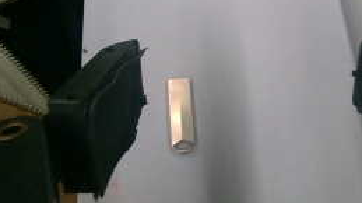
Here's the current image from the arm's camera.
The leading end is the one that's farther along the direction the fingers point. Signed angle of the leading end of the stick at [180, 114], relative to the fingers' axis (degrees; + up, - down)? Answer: 53
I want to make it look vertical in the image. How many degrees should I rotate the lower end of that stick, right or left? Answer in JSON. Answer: {"turn": "left", "degrees": 4}
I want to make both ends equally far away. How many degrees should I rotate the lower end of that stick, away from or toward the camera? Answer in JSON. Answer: {"turn": "away", "degrees": 6}
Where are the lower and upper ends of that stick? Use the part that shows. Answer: [183, 152] and [178, 78]
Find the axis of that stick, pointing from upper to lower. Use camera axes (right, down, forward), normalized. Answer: [0.08, 0.99, -0.14]
